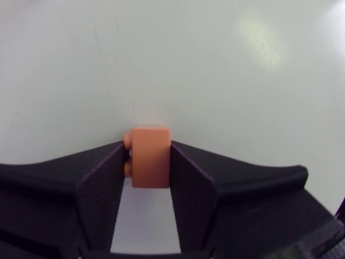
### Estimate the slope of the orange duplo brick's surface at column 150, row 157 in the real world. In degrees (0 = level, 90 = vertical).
3°

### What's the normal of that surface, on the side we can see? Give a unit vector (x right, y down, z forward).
x=0.08, y=0.05, z=-1.00

